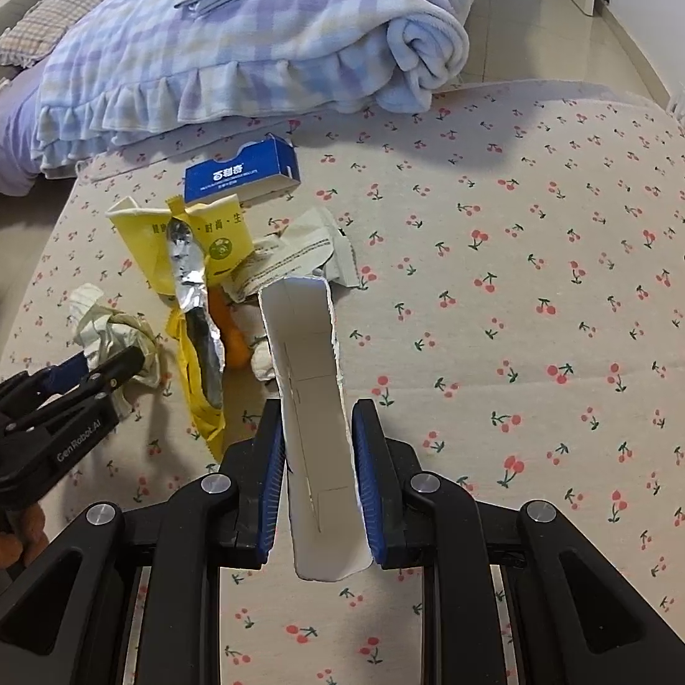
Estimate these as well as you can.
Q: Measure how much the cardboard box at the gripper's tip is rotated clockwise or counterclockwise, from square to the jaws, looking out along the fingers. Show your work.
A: Ends: upper (293, 277); lower (339, 580)
Axis, lower to upper (right, down, forward): x=-0.17, y=-0.92, z=0.35
Fingers: x=-0.05, y=-0.33, z=0.94
Result: CCW by 11°
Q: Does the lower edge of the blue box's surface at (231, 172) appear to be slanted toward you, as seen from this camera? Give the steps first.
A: Normal (right, down, forward): x=-0.15, y=-0.29, z=-0.95
Result: yes
